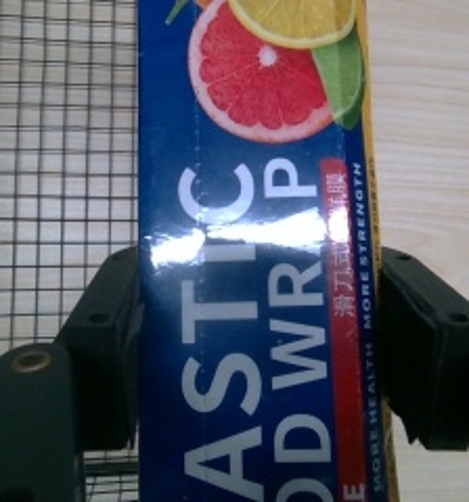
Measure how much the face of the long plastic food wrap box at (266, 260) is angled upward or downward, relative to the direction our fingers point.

28 degrees up.

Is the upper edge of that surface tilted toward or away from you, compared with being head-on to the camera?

Away.

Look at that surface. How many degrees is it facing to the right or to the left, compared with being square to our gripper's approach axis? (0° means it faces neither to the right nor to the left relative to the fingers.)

0 degrees.

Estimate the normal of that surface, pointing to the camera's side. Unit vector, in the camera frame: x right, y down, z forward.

x=0.06, y=-0.17, z=-0.98

